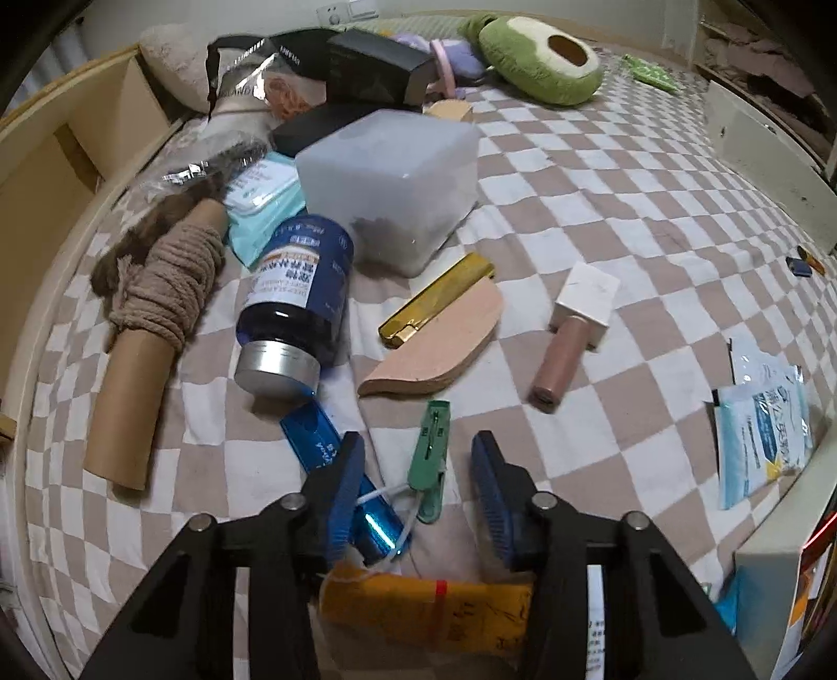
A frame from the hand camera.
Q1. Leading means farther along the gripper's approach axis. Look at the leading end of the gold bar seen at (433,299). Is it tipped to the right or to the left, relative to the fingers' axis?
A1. Right.

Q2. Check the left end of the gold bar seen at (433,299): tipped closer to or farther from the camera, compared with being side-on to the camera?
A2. Closer.

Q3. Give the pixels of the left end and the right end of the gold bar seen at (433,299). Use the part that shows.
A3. (381,343) and (485,255)

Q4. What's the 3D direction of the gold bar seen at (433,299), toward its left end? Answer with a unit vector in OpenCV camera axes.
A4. [-0.69, 0.63, -0.36]

